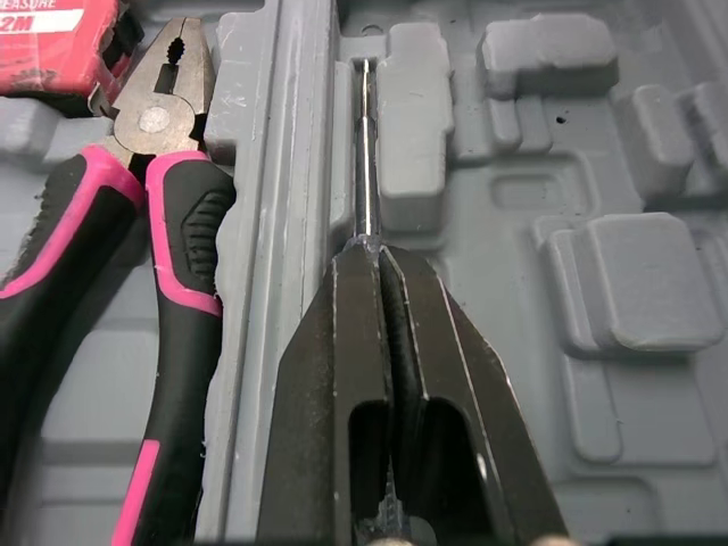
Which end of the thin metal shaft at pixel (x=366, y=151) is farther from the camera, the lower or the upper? the upper end
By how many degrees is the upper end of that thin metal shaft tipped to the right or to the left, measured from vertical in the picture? 0°
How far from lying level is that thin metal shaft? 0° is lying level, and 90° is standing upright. 4°
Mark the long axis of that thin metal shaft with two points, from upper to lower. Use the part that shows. (x=366, y=59) and (x=366, y=234)
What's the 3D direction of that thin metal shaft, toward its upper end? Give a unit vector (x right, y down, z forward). (0.01, -0.93, 0.36)
